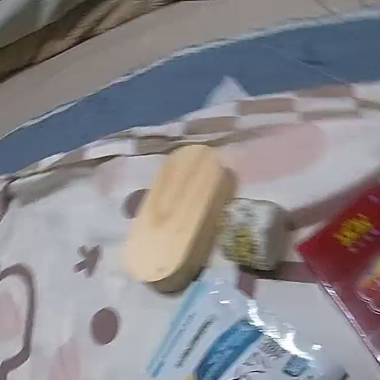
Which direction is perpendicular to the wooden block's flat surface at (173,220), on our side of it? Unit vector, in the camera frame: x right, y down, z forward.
x=-0.41, y=-0.47, z=-0.78
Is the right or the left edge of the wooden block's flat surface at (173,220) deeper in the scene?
Left
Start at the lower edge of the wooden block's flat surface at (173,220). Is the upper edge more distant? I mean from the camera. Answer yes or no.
Yes
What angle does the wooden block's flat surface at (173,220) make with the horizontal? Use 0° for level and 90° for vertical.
4°
